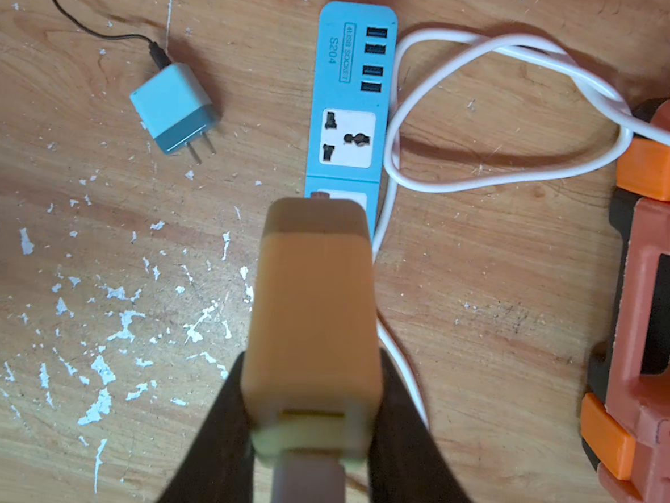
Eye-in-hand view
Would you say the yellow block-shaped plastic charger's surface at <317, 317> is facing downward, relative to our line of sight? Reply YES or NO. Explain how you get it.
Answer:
Normal (right, down, forward): (0.01, -0.48, -0.88)
Result: NO
